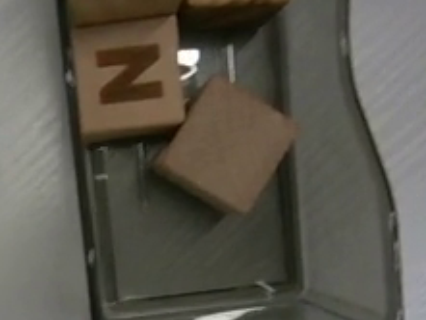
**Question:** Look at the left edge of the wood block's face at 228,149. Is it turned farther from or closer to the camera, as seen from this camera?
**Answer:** Closer.

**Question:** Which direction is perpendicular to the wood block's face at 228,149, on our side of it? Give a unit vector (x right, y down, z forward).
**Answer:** (0.17, -0.06, -0.98)

